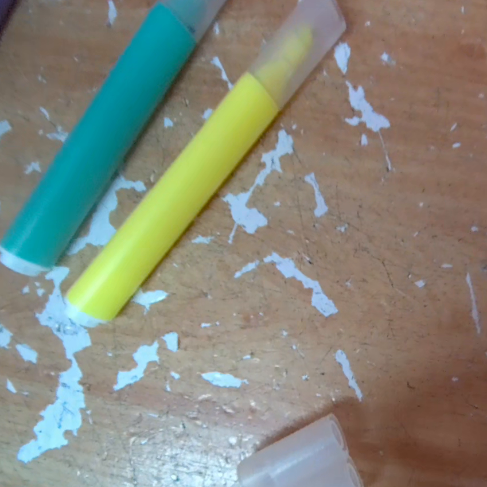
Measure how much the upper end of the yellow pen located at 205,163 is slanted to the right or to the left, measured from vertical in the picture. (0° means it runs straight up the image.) 39 degrees right
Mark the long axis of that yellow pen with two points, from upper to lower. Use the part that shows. 336,4 and 75,321
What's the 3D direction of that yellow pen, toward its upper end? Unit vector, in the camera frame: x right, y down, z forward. [0.65, -0.75, -0.08]
